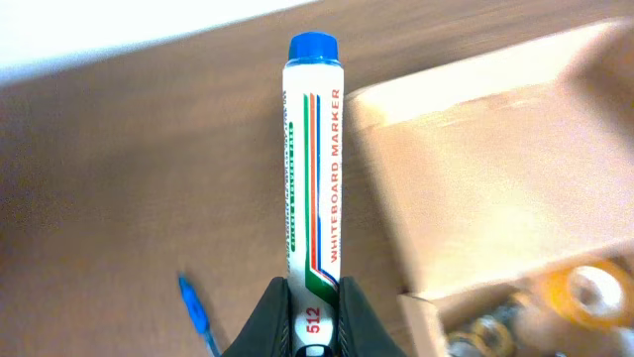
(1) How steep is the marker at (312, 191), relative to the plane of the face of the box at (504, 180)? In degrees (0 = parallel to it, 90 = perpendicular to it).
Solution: 37 degrees
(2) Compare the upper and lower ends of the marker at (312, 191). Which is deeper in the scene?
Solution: The lower end
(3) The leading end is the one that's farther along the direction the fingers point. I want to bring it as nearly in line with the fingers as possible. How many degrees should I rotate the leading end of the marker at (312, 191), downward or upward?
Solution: Turn it downward by 73 degrees
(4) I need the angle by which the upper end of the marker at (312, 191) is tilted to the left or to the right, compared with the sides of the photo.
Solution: To the left by 1 degree
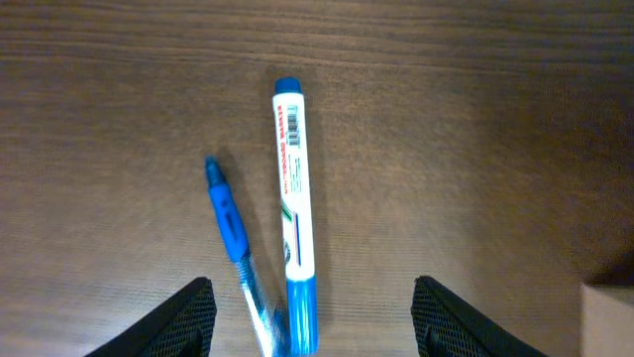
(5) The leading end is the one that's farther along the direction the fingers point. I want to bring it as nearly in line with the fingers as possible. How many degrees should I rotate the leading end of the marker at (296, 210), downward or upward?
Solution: Turn it downward by 64 degrees
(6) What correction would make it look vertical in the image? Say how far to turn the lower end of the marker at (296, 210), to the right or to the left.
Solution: Turn it to the left by 3 degrees
